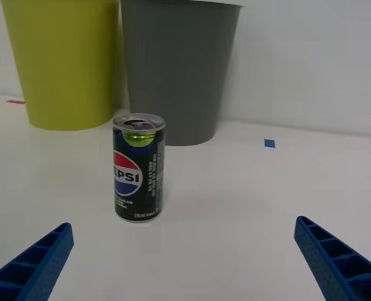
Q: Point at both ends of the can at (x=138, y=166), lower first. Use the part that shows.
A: (x=139, y=221) and (x=137, y=113)
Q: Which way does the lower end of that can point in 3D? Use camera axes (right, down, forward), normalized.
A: [-0.04, 0.92, 0.39]
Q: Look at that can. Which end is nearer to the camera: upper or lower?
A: upper
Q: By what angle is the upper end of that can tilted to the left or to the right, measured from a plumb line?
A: 2 degrees left
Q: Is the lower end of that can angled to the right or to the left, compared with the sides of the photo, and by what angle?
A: 1 degree right
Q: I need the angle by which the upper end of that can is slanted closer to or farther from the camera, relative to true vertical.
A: 1 degree farther
